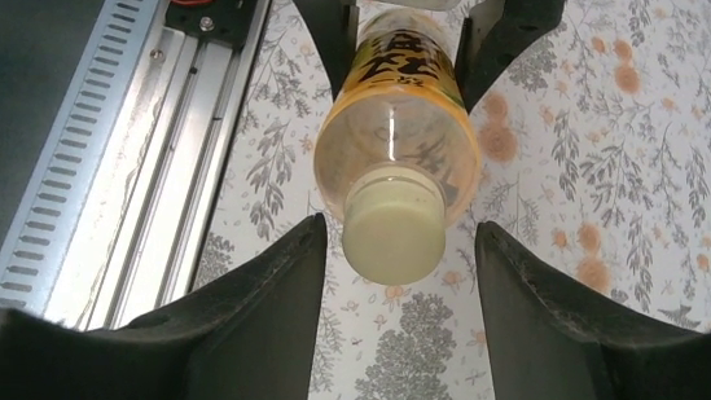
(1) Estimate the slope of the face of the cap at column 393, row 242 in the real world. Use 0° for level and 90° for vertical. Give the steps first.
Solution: Normal (right, down, forward): x=-0.07, y=0.46, z=-0.88
Up: x=0.25, y=-0.23, z=-0.94
Result: 45 degrees
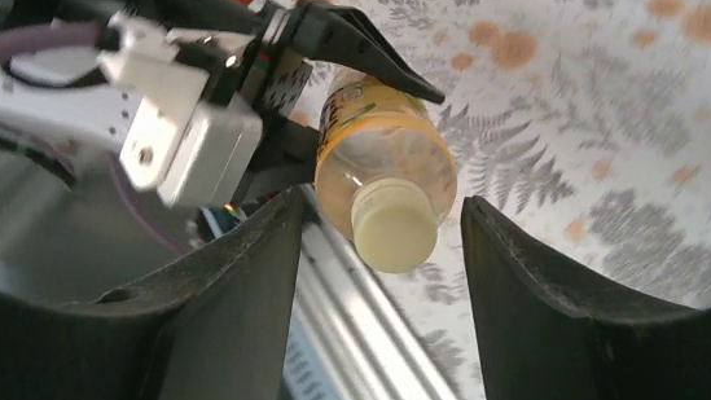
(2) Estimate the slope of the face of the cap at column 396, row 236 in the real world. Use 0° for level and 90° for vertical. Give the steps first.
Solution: Normal (right, down, forward): x=0.00, y=0.37, z=-0.93
Up: x=-0.48, y=-0.27, z=-0.84
Result: 47 degrees
